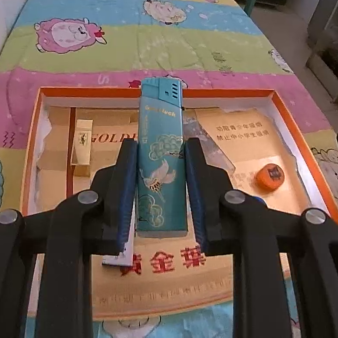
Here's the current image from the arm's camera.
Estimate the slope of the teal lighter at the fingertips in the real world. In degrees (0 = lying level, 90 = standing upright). 13 degrees
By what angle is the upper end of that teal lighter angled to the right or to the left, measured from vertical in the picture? 2 degrees left
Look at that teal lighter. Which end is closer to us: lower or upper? lower
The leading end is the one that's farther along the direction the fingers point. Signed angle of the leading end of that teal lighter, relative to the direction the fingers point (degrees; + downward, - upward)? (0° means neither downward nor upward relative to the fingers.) -38
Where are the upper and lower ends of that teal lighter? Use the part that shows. (157, 78) and (162, 237)
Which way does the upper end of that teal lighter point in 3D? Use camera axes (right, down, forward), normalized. [-0.04, -0.96, 0.29]
